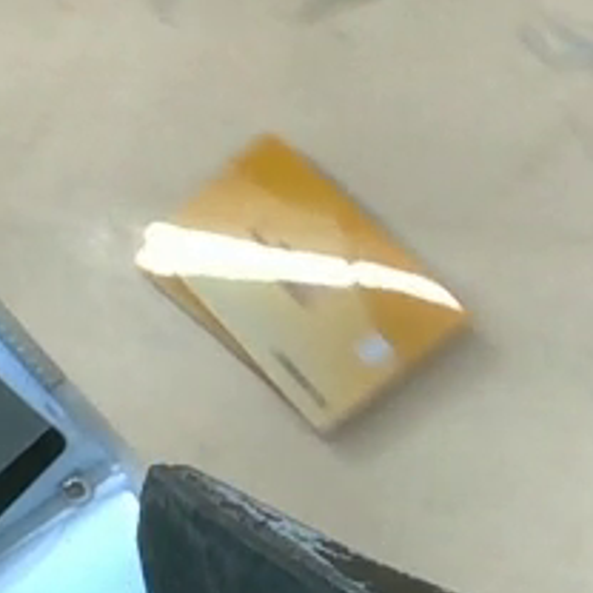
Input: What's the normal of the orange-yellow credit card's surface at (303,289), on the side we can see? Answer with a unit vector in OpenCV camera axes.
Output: [-0.27, -0.37, -0.89]
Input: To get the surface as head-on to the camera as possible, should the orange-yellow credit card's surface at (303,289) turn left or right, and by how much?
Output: Turn it right by 17°.
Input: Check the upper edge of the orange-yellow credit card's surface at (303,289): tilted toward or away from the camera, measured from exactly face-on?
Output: Away.
